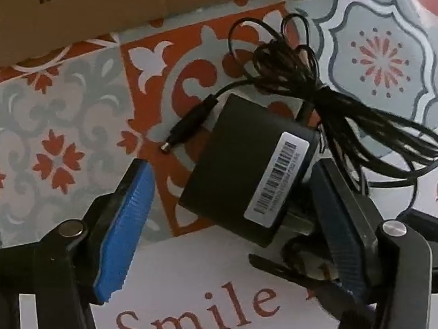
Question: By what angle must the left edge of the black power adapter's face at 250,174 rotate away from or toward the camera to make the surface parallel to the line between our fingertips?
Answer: turn it 4° toward the camera

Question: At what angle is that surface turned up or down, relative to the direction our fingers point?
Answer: 28° up

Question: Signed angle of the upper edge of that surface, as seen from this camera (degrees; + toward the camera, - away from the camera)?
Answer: 3

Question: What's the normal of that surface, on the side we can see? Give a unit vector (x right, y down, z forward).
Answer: [-0.09, 0.03, -1.00]

